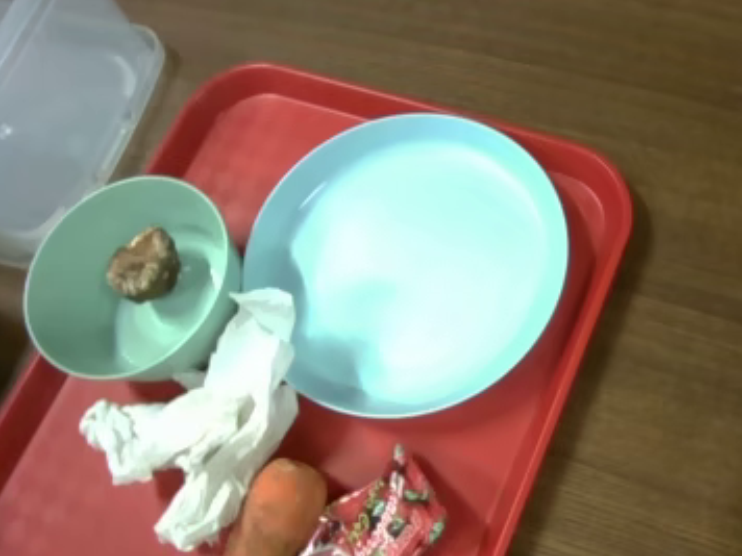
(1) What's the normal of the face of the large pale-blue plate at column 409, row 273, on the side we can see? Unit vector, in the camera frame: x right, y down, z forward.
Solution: (-0.33, -0.39, -0.86)
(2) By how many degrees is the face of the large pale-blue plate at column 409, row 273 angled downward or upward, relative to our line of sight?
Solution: 25 degrees up.
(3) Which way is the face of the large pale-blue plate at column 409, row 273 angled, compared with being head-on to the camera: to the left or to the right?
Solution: Left.
